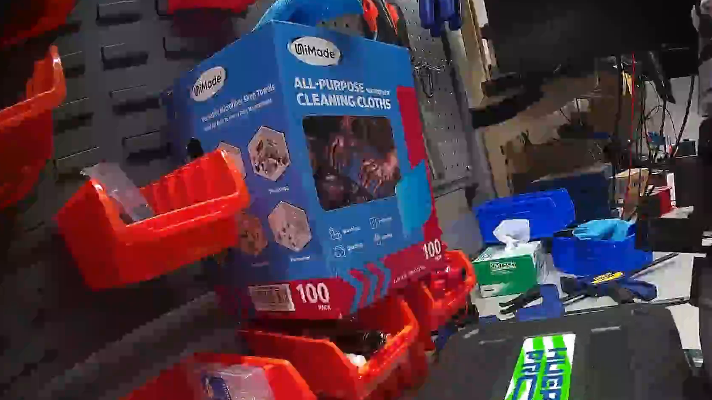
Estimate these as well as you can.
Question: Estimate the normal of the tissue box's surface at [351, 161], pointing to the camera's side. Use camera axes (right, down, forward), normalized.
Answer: x=0.71, y=-0.14, z=-0.69

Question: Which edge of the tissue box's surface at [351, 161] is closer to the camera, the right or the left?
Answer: the left edge

